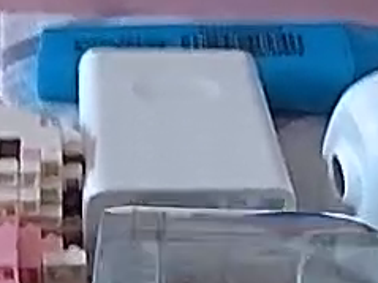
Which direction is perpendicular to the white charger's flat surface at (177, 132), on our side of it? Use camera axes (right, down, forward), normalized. (0.07, -0.80, -0.60)
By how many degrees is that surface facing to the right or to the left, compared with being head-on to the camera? right by 6 degrees
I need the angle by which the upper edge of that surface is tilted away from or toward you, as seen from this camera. away by 54 degrees
